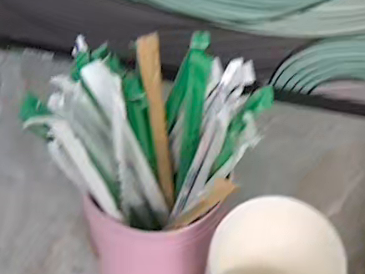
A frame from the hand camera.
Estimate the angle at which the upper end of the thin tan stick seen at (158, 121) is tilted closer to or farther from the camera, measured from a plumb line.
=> Farther from the camera by 24 deg.
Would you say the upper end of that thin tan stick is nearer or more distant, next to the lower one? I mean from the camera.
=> Nearer.
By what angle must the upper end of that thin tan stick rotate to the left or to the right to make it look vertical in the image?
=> Turn it to the right by 8 deg.
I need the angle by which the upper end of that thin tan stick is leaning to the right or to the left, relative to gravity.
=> To the left by 8 deg.
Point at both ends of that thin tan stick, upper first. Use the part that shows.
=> (145, 34) and (169, 203)
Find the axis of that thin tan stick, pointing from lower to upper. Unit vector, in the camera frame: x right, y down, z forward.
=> (-0.10, -0.88, -0.47)
